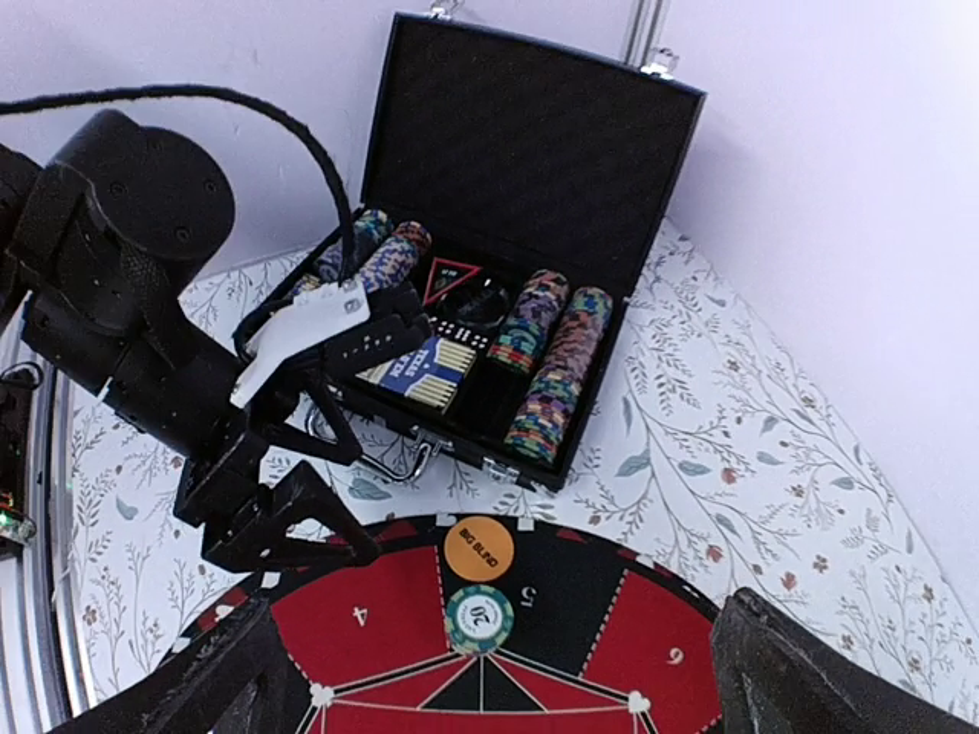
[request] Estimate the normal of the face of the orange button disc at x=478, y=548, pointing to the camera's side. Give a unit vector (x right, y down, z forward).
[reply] (0.09, -0.59, -0.80)
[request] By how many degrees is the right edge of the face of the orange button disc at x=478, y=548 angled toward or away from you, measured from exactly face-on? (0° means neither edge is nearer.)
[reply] 4 deg away from me
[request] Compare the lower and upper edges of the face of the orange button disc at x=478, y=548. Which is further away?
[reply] The upper edge
